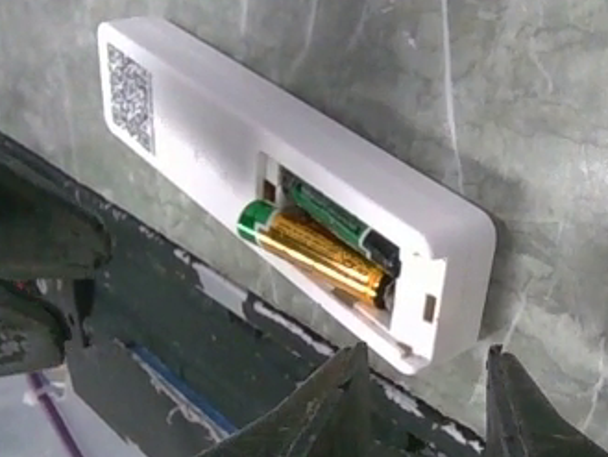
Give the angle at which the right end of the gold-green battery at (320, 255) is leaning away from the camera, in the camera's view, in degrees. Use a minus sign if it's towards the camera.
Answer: -33
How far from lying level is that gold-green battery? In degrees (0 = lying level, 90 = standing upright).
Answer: 11 degrees
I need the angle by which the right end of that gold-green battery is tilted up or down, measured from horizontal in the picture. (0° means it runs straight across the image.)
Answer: 30 degrees down
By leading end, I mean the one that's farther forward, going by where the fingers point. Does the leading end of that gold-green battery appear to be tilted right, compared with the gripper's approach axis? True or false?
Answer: false
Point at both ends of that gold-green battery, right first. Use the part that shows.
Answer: (394, 298) and (243, 210)
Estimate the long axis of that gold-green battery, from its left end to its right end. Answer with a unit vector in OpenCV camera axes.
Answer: x=0.71, y=0.41, z=-0.57
